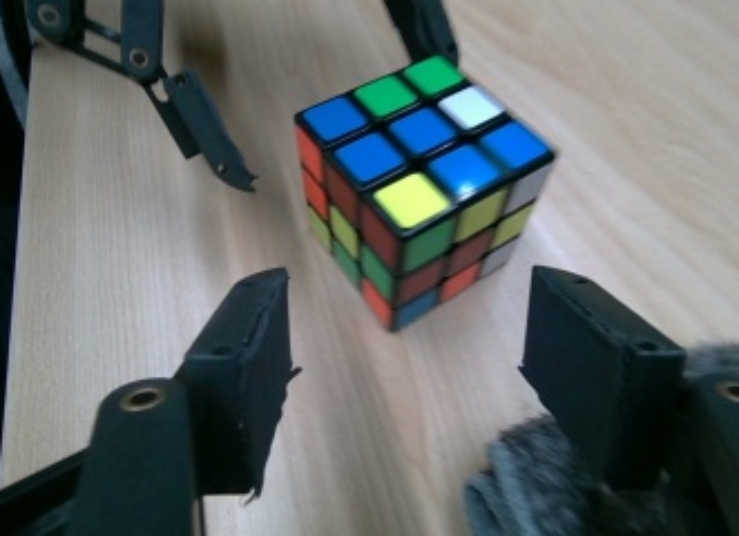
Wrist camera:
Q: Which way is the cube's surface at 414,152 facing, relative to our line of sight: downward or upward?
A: Upward.
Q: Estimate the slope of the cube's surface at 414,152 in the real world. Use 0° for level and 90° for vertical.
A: 2°.
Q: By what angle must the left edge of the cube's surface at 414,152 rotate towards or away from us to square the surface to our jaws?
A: 0°.
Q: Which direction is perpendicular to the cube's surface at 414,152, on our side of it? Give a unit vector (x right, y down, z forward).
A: (0.01, -0.49, -0.87)
